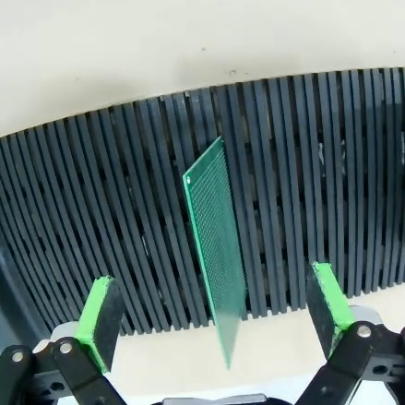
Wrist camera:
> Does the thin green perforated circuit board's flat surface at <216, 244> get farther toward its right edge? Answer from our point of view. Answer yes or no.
yes
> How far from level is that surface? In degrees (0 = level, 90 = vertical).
75 degrees
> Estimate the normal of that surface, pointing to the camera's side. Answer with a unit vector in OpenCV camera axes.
(0.95, -0.06, -0.30)
